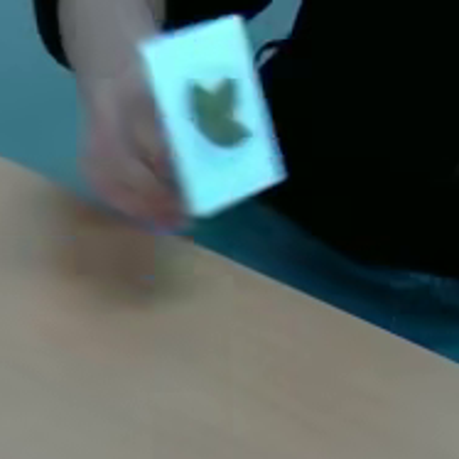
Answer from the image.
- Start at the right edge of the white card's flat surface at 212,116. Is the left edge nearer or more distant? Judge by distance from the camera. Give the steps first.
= Normal (right, down, forward): x=0.42, y=-0.08, z=-0.90
Result: Nearer.
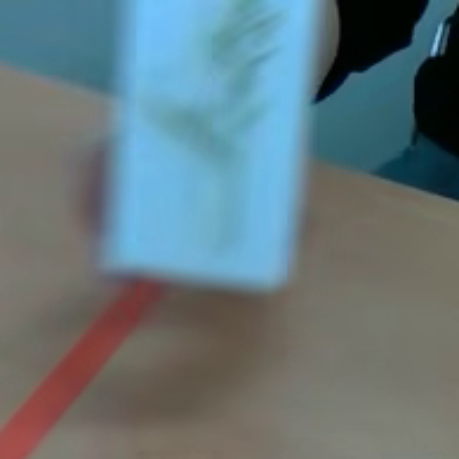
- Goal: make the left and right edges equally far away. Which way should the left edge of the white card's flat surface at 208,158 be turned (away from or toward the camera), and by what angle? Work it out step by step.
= Normal (right, down, forward): x=0.09, y=0.00, z=-1.00
Result: Turn it away from the camera by 4°.
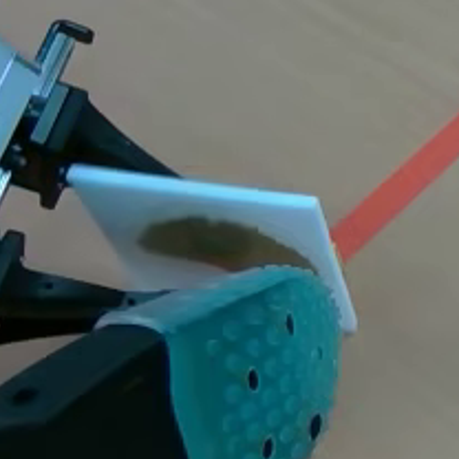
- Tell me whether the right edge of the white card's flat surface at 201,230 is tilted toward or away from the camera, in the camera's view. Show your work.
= Normal (right, down, forward): x=-0.33, y=0.77, z=-0.54
Result: Toward the camera.
